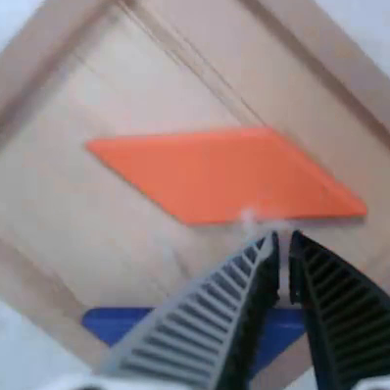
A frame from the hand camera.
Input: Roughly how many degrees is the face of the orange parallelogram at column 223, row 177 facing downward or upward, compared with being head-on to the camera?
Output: down by 16°
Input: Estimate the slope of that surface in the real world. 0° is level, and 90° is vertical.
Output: 1°
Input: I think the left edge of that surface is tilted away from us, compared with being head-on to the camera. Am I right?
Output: yes
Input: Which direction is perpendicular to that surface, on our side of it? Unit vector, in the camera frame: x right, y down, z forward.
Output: x=-0.28, y=0.30, z=-0.91
